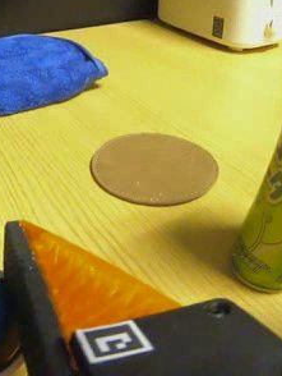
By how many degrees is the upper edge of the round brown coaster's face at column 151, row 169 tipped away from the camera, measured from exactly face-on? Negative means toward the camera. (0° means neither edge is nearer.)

54

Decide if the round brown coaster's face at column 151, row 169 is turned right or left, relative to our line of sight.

Right.

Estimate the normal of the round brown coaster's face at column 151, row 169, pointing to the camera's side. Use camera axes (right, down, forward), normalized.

(0.15, -0.77, -0.62)

